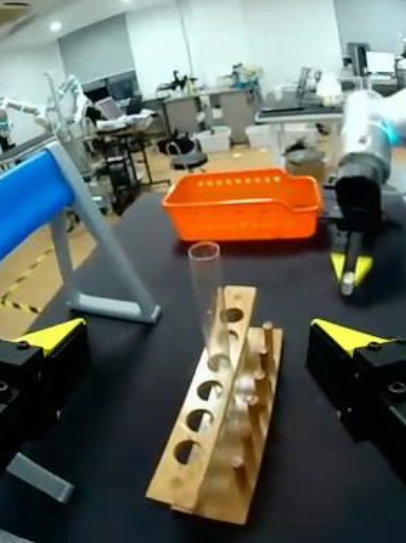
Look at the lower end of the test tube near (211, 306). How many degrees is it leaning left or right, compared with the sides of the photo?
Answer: Right by 10°
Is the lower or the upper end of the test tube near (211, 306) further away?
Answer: Lower
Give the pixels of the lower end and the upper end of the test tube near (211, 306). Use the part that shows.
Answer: (222, 370) and (200, 242)
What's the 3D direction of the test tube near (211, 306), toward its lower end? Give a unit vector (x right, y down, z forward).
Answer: x=0.14, y=0.78, z=0.61
